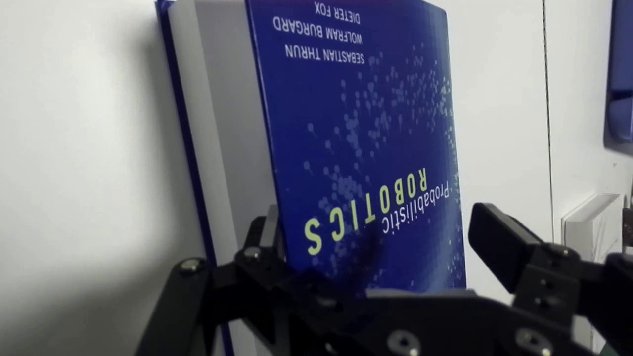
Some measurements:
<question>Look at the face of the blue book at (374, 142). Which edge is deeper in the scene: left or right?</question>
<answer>The right edge.</answer>
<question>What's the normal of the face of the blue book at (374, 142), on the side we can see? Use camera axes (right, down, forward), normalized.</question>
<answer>[0.72, -0.02, -0.70]</answer>
